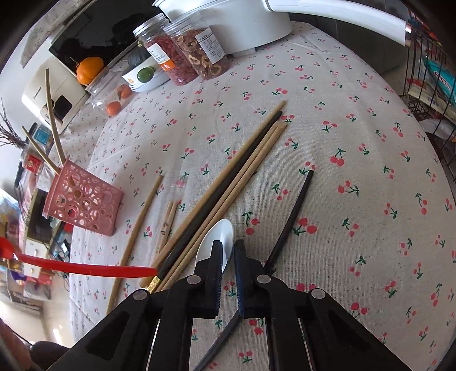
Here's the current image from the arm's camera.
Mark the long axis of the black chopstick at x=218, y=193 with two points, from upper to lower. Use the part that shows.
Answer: x=281, y=110 and x=157, y=279
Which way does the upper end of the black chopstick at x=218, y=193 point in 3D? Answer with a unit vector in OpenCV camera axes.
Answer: x=0.58, y=-0.79, z=0.17
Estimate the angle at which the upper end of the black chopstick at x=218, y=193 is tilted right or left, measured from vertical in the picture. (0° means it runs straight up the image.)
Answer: 36° right
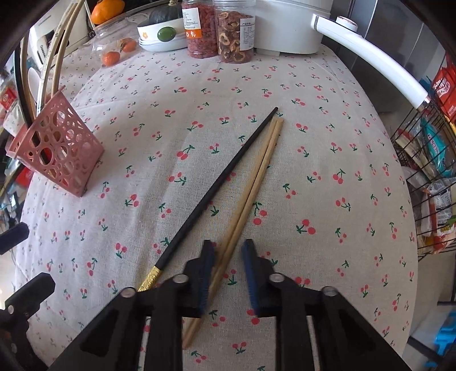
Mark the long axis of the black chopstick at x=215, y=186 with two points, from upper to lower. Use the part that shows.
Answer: x=277, y=107 and x=157, y=268
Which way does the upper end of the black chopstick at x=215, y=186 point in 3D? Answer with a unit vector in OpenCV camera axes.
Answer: x=0.54, y=-0.76, z=0.36
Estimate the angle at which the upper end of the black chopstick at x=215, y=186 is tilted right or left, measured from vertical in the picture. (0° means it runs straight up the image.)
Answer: 37° right
